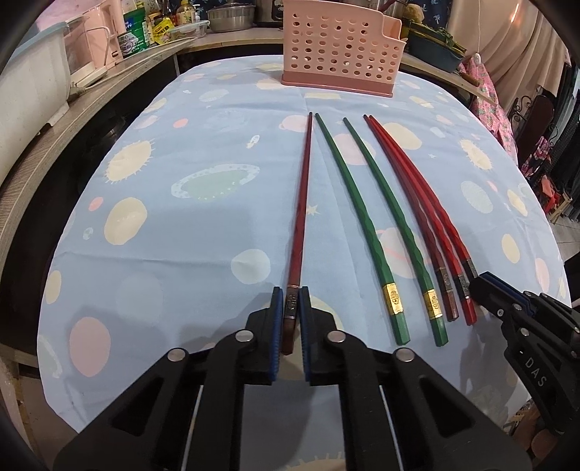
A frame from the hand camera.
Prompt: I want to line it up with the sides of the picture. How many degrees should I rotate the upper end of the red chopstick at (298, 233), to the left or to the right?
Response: turn it 6° to the left

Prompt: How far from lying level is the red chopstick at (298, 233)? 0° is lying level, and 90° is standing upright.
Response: 0°

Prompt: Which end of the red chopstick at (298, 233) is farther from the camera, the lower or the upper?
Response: the upper end

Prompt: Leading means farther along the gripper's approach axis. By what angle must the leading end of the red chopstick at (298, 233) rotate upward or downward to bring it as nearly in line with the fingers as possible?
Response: turn it 44° downward

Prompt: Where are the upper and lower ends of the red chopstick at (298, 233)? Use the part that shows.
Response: (310, 112) and (285, 354)

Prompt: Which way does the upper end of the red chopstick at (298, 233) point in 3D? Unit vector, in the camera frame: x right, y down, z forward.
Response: [0.11, -0.86, 0.50]

